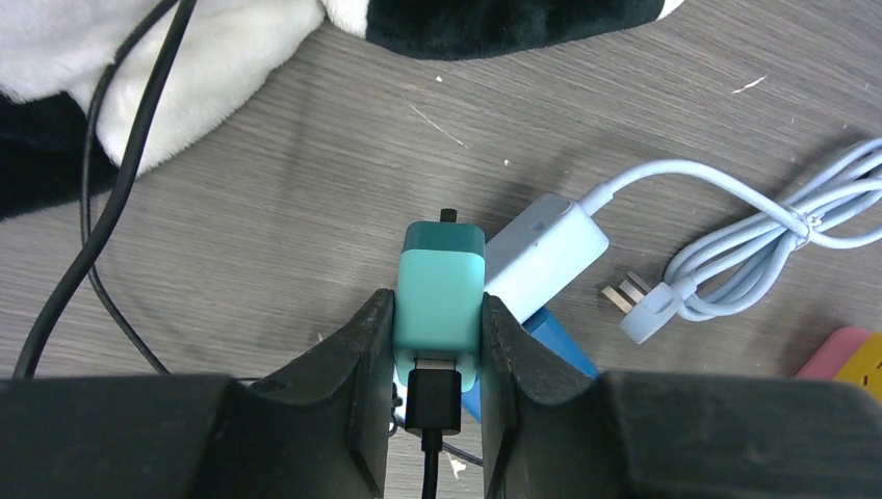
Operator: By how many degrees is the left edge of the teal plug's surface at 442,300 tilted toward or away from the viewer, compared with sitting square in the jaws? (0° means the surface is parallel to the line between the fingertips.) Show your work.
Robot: Normal (right, down, forward): x=-0.01, y=-0.44, z=-0.90
Line between the fingertips: x=1.00, y=0.00, z=0.00
Result: Away from the viewer by 1°.
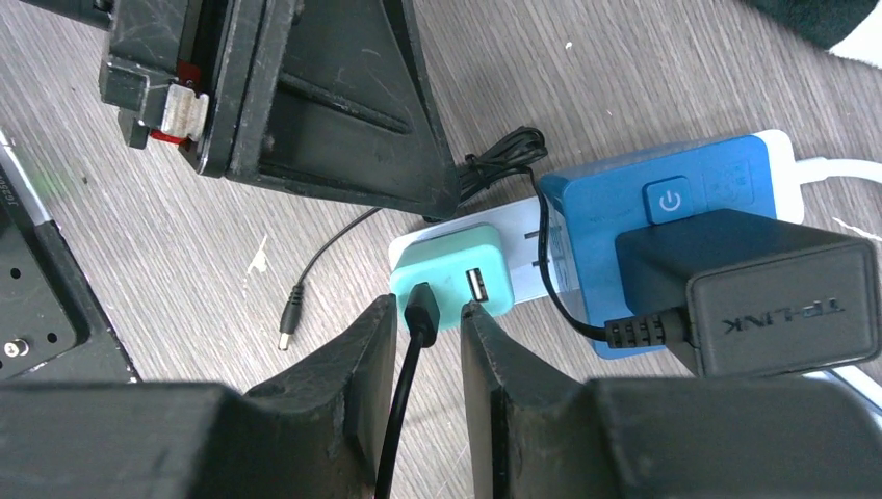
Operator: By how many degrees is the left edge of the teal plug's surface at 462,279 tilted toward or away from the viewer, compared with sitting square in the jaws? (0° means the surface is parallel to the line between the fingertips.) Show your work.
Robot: Normal (right, down, forward): x=-0.09, y=0.08, z=-0.99
Line between the fingertips: x=1.00, y=0.00, z=0.02
Result: Away from the viewer by 6°.
